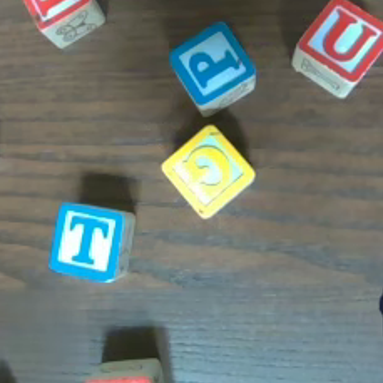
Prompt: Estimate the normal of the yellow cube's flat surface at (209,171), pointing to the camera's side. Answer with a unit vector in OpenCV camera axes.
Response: (-0.06, -0.02, -1.00)

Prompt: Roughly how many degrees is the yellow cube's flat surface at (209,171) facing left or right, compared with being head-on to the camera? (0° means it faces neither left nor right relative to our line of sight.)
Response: 2 degrees left

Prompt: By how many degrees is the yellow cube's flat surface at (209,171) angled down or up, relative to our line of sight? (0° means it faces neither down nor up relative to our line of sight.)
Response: 3 degrees up

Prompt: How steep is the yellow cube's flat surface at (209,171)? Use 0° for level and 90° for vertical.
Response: 2 degrees

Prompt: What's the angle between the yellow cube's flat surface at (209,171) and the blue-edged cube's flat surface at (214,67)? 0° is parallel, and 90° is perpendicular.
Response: 2 degrees

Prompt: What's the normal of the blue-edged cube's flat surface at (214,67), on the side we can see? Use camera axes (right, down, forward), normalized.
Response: (-0.10, -0.03, -0.99)

